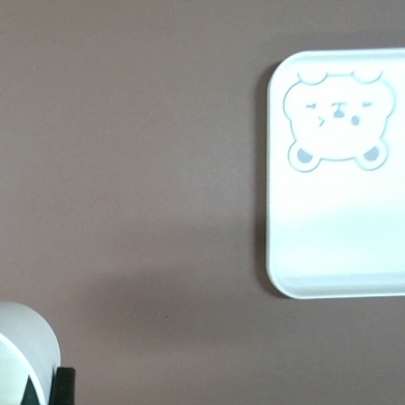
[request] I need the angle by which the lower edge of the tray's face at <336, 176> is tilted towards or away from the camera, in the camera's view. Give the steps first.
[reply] Normal (right, down, forward): [0.31, -0.04, -0.95]
Result: towards by 6 degrees
